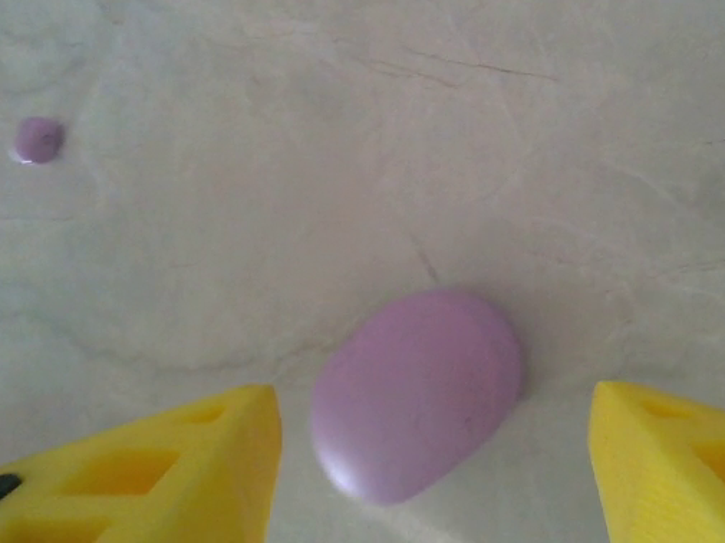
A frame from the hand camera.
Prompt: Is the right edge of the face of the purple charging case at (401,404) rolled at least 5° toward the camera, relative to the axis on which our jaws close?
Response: yes

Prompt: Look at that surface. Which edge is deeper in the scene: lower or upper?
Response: lower

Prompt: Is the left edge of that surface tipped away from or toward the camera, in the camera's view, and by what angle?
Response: away by 34°

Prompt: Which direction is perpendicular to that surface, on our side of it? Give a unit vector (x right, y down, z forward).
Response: x=-0.58, y=0.12, z=-0.80

